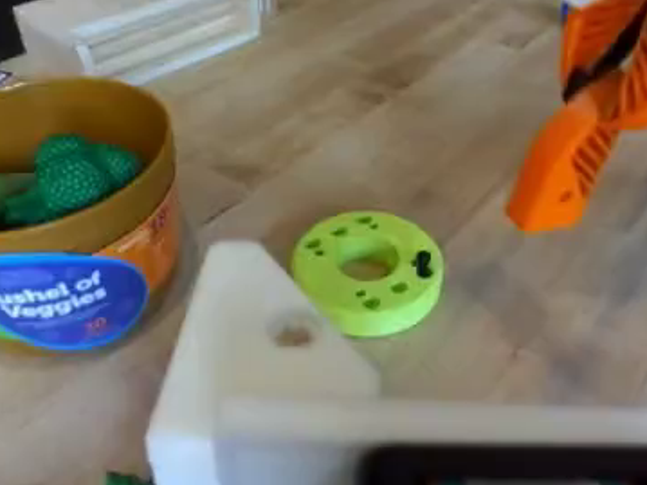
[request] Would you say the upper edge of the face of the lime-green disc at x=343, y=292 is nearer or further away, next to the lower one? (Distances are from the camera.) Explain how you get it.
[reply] Normal (right, down, forward): [-0.04, -0.74, -0.67]
Result: further away
